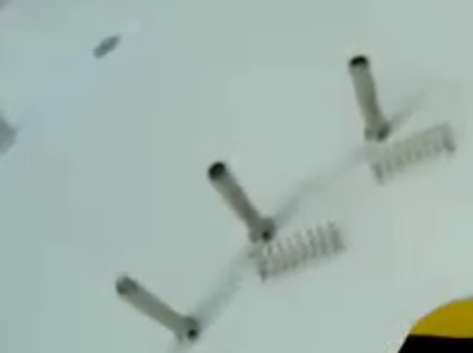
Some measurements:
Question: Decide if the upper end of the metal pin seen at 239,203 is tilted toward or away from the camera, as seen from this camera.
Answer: Toward

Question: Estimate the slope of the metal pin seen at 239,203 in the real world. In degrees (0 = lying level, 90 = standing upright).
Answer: 89 degrees

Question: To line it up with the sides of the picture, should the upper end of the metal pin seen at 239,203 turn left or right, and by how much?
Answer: Turn it right by 38 degrees

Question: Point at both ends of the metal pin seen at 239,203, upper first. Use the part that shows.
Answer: 211,165 and 269,239

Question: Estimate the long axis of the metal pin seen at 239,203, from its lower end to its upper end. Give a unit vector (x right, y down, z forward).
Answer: [-0.43, -0.57, -0.70]

